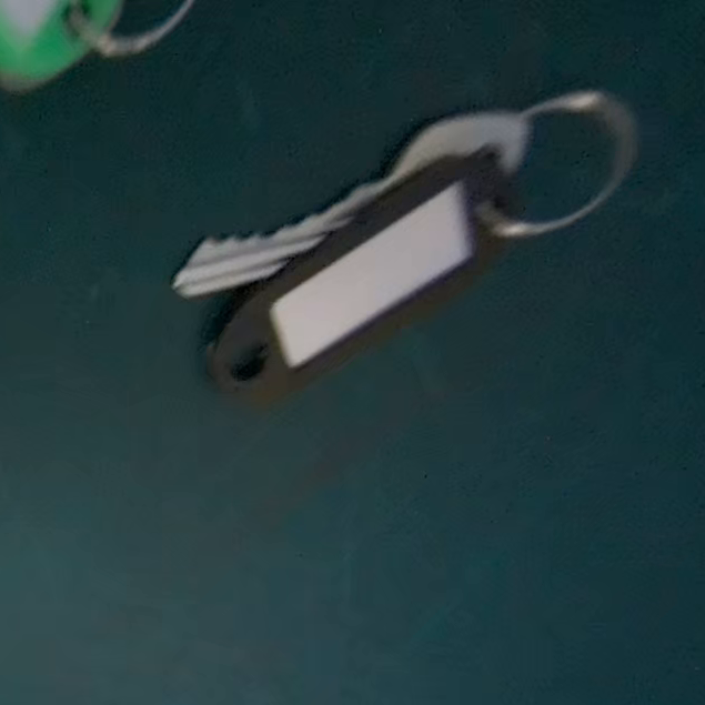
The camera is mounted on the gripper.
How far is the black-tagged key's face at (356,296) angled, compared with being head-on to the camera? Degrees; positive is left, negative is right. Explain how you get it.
Normal (right, down, forward): [0.62, 0.31, -0.72]
Result: -40
